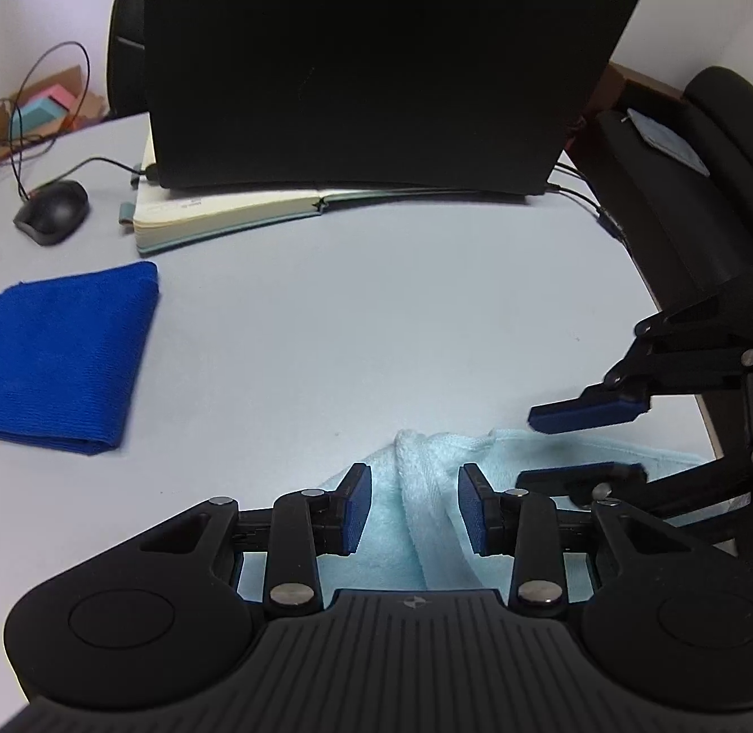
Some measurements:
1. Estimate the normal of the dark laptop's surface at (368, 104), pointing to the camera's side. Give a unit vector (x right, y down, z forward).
x=0.18, y=0.87, z=-0.46
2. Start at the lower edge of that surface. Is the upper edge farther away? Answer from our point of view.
Nope.
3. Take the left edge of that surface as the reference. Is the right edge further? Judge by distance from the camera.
Yep.
